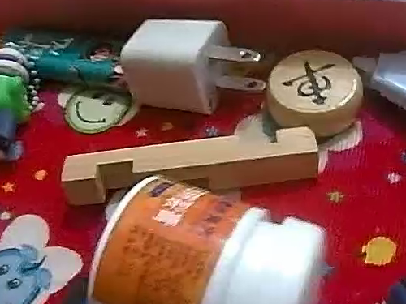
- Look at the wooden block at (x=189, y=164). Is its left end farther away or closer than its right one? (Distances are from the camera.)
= farther away
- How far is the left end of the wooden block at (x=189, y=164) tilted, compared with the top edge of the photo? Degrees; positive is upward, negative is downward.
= -4
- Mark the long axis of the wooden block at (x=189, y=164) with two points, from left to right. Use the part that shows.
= (x=61, y=173) and (x=318, y=156)
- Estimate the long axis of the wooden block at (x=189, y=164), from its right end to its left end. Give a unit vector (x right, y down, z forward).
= [-0.99, 0.07, 0.11]
